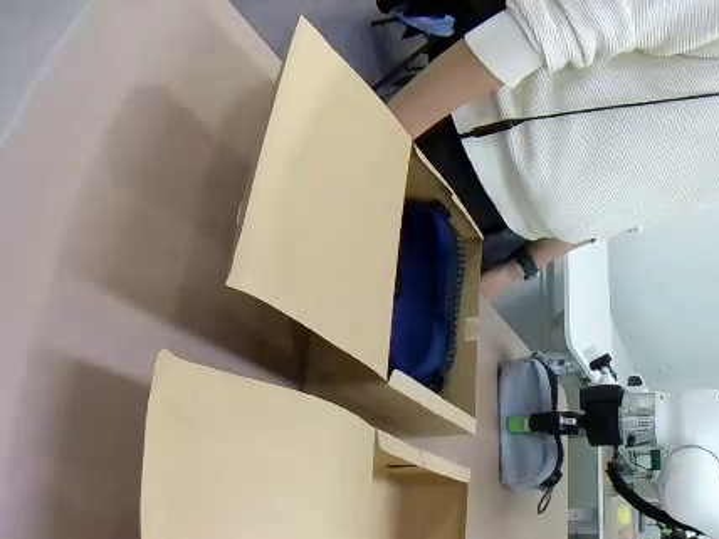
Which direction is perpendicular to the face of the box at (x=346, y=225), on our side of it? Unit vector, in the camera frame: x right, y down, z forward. x=0.88, y=-0.12, z=-0.45
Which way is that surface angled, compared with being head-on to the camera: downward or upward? up
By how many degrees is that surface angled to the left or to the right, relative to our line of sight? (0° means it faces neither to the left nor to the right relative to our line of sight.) right by 62°
